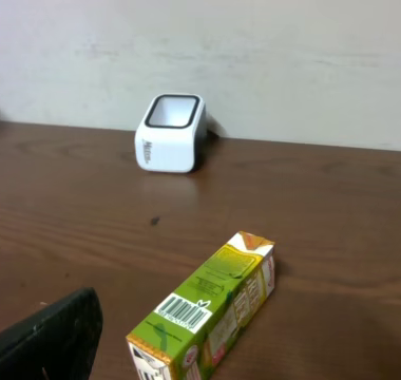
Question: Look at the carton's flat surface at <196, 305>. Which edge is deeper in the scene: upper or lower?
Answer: The upper edge.

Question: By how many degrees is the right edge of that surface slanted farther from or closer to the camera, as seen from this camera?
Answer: 6 degrees closer to the camera.

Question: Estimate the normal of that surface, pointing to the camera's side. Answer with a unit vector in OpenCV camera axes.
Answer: (-0.05, -0.86, -0.50)

